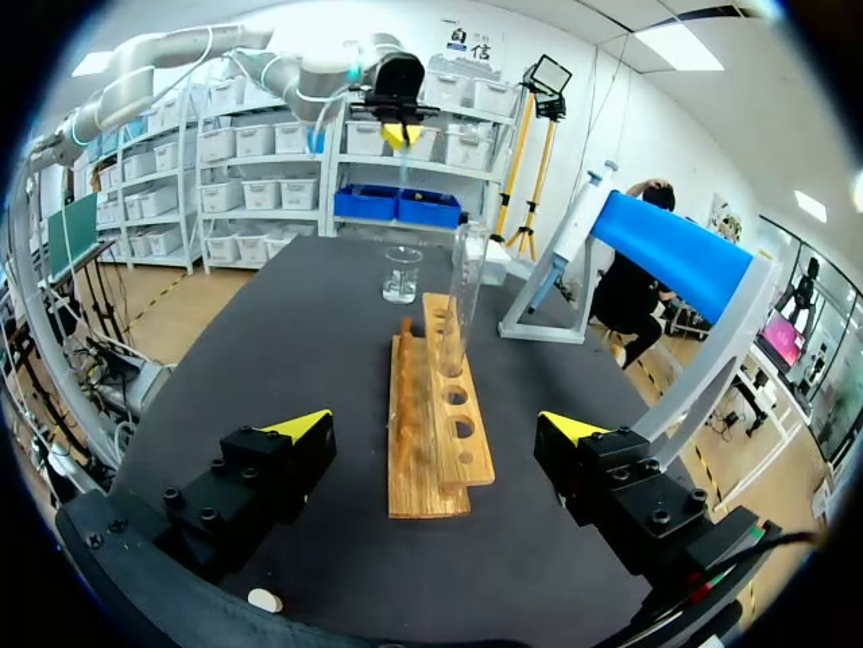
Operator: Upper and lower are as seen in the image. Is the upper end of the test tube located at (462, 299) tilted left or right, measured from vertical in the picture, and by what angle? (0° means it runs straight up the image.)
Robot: Right by 11°
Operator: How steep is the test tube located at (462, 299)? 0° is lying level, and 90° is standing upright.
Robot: 88°
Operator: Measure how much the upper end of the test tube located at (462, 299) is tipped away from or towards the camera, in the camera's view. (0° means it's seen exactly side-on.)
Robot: Towards by 32°
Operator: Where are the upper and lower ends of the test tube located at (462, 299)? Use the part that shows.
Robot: (476, 223) and (447, 376)
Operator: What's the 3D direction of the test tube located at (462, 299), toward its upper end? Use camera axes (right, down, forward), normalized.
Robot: [0.11, -0.81, -0.57]
